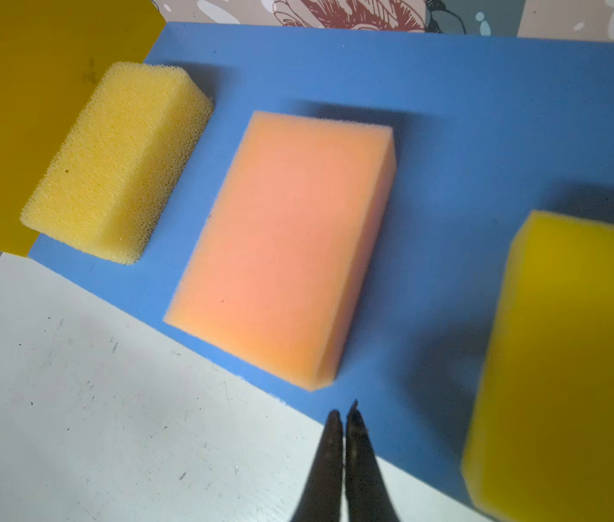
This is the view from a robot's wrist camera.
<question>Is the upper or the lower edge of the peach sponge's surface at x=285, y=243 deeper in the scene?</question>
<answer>Upper.</answer>
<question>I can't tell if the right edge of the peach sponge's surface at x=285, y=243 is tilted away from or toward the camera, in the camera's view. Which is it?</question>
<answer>Toward.</answer>
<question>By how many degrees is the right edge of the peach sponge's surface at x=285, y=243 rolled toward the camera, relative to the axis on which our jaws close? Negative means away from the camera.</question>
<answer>15</answer>
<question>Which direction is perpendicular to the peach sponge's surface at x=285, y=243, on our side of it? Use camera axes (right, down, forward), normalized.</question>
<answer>[-0.36, -0.29, -0.89]</answer>
